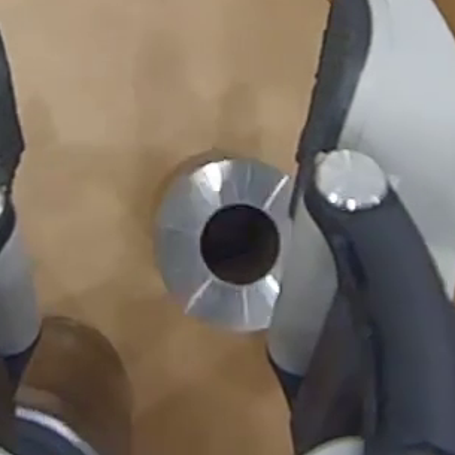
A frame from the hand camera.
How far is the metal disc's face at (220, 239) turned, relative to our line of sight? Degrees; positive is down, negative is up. 7
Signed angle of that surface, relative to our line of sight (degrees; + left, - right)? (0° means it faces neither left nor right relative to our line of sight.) 0
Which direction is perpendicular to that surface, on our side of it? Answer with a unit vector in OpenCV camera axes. x=0.01, y=0.11, z=-0.99
